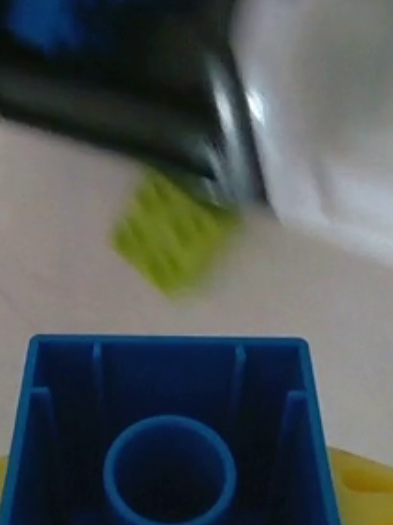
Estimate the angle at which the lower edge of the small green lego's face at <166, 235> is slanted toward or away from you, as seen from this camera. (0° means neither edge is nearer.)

Away by 8°

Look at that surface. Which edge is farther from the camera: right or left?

Left

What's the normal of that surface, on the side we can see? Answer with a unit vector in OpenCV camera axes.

[-0.40, 0.16, -0.90]

